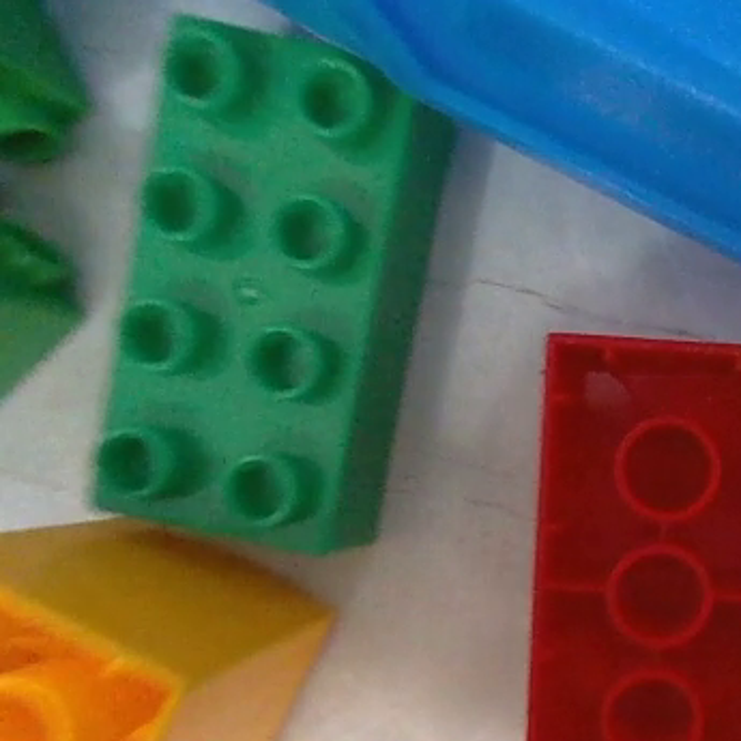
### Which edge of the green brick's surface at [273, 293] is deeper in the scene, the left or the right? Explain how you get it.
Normal (right, down, forward): [-0.32, -0.10, -0.94]
Result: left

